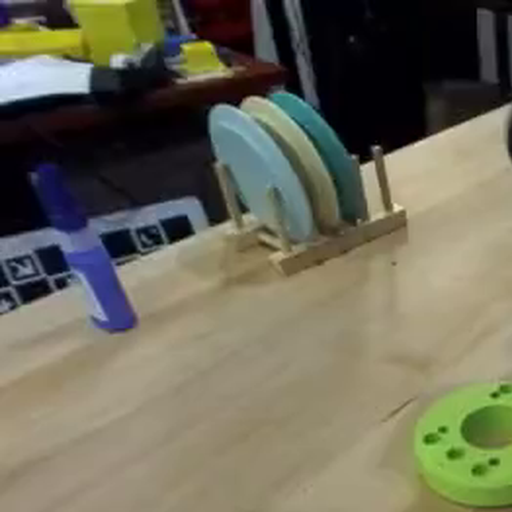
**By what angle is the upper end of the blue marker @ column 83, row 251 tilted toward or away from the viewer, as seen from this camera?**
toward by 17 degrees

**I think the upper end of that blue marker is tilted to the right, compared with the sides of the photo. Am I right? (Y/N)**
N

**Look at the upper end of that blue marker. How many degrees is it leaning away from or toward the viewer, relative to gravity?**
away by 5 degrees

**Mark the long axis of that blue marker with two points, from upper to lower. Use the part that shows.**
column 40, row 165 and column 123, row 330

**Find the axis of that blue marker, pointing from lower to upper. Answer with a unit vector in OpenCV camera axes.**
[-0.27, -0.90, -0.34]

